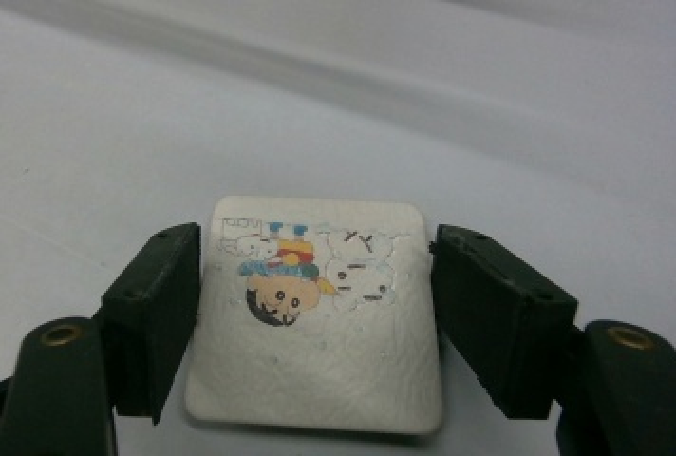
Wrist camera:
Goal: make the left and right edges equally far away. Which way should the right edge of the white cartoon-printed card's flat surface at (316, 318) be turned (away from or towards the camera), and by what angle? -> turn it 4° towards the camera
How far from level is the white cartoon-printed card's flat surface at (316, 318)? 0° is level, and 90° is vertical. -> 3°
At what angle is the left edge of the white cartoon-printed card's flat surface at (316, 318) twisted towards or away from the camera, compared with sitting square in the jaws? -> 1° away from the camera
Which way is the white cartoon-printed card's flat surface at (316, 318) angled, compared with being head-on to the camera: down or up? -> up
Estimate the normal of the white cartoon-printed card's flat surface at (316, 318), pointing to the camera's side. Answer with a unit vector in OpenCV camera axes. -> [0.11, -0.40, -0.91]
